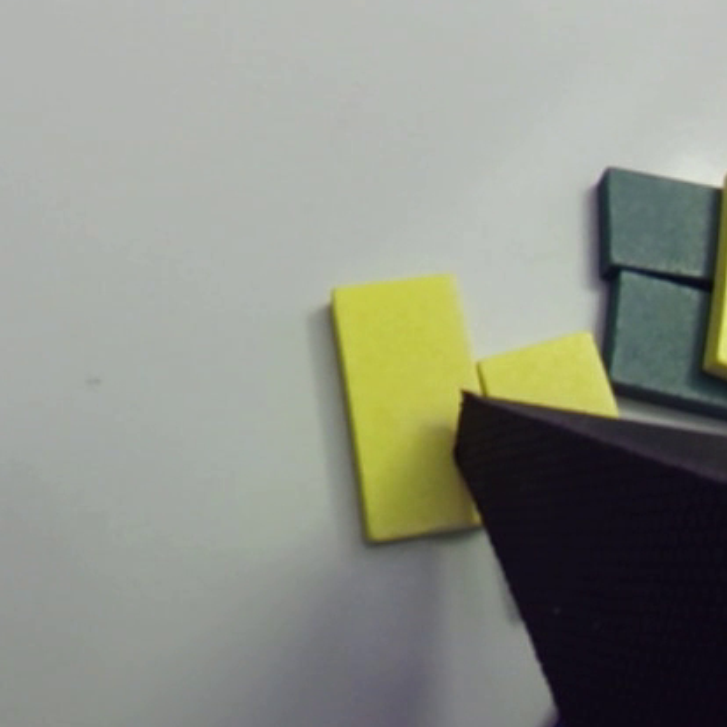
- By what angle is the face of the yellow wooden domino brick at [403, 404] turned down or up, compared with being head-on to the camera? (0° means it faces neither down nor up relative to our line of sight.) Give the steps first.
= Normal (right, down, forward): x=0.08, y=-0.30, z=-0.95
Result: 15 degrees up.
